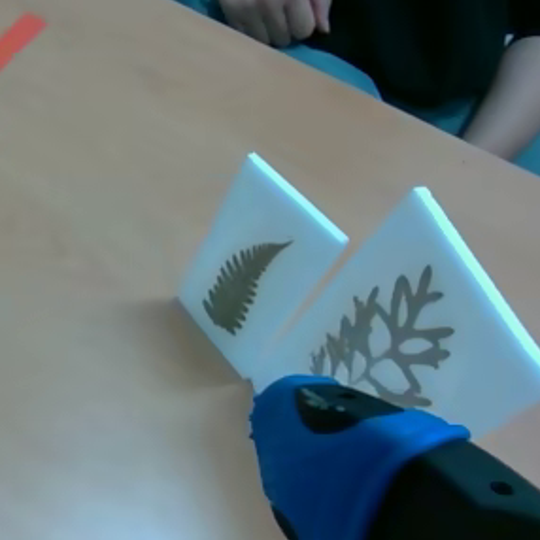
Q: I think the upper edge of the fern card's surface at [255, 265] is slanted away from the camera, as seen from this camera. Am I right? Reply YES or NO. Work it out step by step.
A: Normal (right, down, forward): [-0.63, 0.32, -0.70]
Result: NO
